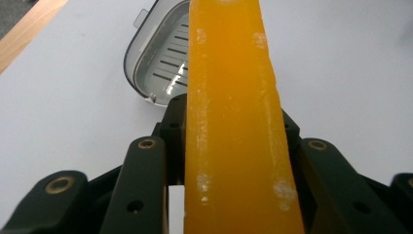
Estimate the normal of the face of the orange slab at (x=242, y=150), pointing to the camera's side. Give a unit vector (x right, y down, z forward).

x=0.00, y=-0.38, z=-0.92

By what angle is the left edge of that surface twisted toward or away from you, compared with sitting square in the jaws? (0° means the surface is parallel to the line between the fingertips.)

0°.

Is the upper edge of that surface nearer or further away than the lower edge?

Further away.

